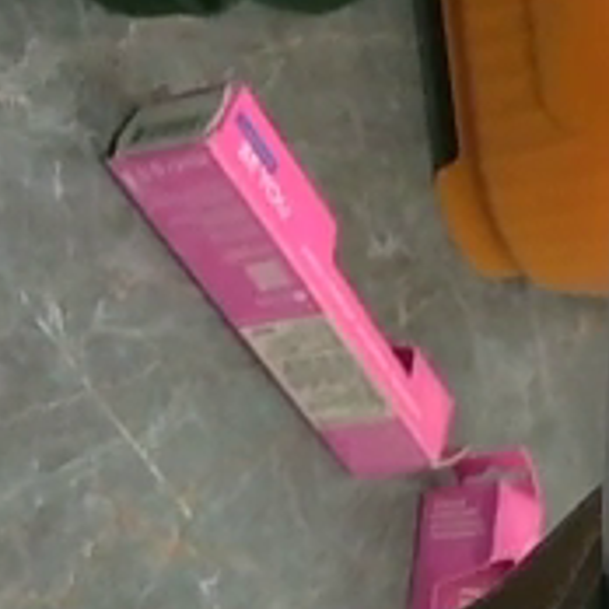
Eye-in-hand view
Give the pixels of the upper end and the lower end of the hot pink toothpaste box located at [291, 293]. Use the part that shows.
[158, 99] and [417, 474]
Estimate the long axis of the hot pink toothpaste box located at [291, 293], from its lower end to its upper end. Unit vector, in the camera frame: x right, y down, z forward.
(-0.46, -0.72, -0.52)
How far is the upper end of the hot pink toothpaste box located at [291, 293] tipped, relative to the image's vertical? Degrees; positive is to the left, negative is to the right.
35
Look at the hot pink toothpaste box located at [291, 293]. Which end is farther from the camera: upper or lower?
lower
